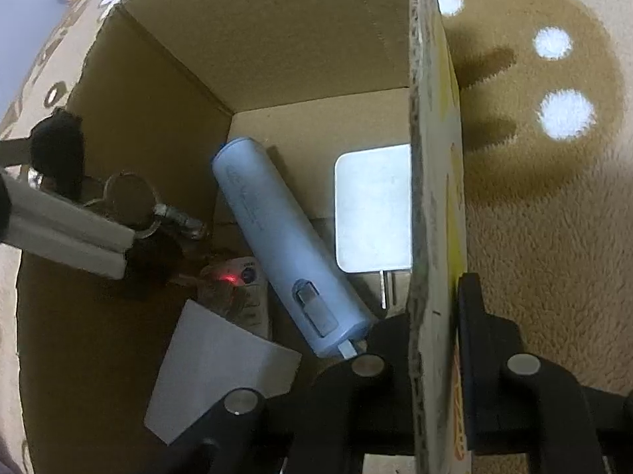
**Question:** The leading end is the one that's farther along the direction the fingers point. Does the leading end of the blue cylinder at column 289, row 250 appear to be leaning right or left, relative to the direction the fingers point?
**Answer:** left

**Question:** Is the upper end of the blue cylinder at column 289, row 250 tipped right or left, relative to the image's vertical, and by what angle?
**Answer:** left by 32 deg

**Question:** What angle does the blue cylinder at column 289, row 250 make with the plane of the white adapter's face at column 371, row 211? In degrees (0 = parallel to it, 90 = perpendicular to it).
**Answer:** 1 deg

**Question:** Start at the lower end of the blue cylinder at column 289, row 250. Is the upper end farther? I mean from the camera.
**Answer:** yes

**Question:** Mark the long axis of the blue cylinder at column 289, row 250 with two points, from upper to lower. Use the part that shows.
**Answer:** column 228, row 142 and column 359, row 353

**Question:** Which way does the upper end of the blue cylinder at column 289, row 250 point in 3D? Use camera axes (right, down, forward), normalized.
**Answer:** [-0.51, -0.76, 0.41]

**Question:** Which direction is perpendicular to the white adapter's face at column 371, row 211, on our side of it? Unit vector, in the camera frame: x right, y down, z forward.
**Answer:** [-0.47, -0.15, -0.87]

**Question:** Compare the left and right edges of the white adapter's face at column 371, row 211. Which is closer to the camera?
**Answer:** right

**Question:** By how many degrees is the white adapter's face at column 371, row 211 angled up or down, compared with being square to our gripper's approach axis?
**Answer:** up by 31 deg

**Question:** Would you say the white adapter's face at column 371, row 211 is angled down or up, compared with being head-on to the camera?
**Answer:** up

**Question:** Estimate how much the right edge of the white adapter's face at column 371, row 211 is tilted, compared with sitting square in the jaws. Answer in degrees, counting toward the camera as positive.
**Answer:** 11

